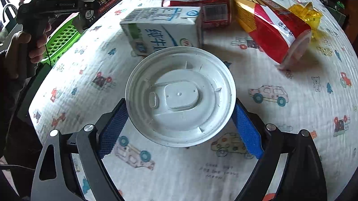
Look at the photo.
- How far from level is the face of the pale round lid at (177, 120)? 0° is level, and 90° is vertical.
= 7 deg
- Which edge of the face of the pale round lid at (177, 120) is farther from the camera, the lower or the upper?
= upper
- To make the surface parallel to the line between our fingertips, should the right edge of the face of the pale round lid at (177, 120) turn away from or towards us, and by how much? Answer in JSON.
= {"turn": "away", "degrees": 6}
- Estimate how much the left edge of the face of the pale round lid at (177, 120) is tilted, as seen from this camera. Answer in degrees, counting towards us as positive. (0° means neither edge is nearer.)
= -6
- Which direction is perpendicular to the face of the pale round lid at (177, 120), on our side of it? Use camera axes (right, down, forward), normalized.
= [-0.10, -0.34, -0.94]
